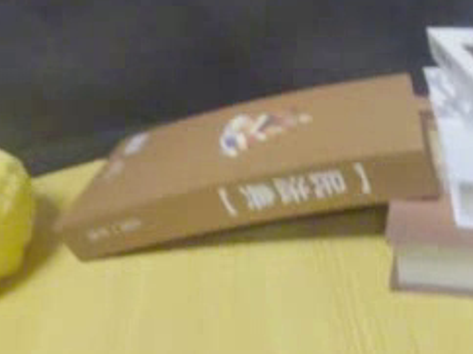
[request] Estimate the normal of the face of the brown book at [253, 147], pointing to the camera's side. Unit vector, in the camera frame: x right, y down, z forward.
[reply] x=-0.38, y=-0.84, z=-0.39
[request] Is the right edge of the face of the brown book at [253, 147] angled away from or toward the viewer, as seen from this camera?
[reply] Toward the viewer
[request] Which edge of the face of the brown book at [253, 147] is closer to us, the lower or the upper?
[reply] The lower edge
